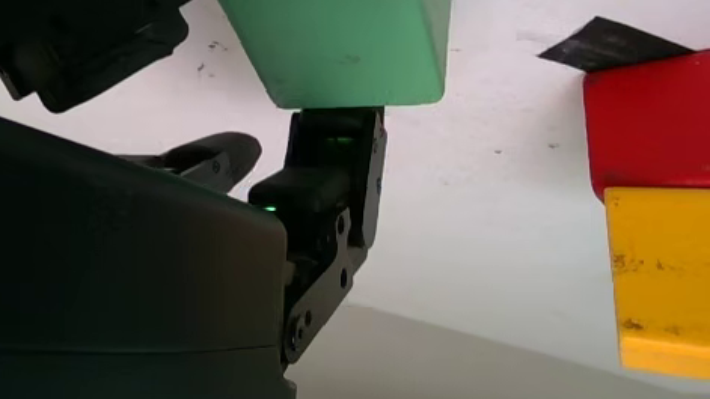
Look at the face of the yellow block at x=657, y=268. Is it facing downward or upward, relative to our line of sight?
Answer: up
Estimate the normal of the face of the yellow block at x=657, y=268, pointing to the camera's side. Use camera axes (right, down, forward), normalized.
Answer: (-0.32, -0.35, -0.88)
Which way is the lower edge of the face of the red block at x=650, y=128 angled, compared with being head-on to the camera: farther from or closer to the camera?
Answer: closer
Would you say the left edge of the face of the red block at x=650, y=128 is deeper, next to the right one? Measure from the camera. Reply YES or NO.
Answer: YES
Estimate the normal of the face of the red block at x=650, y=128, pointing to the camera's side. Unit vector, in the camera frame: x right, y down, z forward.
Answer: (-0.47, -0.37, -0.80)
